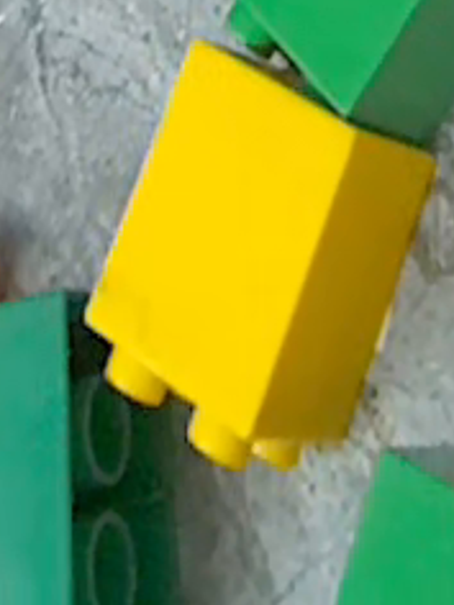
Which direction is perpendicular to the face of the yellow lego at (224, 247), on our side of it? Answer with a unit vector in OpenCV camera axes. (-0.47, -0.06, -0.88)
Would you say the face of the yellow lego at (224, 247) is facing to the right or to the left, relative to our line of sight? To the left.
